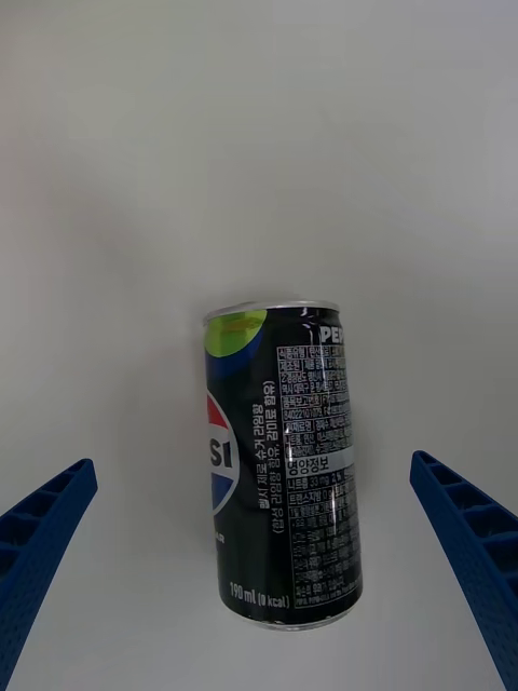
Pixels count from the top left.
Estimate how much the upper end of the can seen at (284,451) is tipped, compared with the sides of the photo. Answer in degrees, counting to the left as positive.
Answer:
5
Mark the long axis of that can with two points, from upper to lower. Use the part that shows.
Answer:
(271,301) and (300,628)
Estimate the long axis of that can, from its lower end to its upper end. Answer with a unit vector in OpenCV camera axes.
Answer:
x=-0.09, y=-0.99, z=0.08
